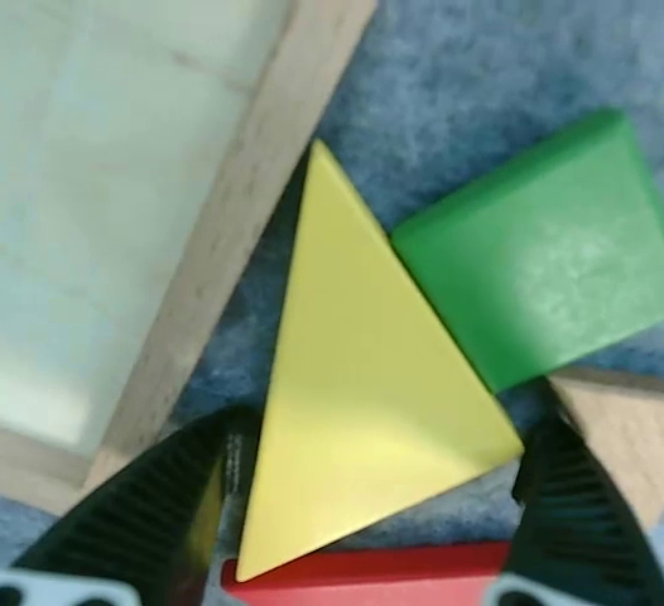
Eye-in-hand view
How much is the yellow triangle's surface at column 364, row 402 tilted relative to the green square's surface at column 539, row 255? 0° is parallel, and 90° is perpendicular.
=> 3°
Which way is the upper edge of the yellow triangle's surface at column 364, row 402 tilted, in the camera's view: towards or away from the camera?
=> towards the camera
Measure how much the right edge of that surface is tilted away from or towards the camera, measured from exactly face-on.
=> away from the camera by 7°
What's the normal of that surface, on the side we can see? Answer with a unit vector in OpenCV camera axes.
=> x=0.06, y=0.44, z=-0.90
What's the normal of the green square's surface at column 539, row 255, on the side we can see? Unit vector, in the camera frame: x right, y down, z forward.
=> x=0.01, y=0.45, z=-0.90
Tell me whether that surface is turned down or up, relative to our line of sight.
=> down
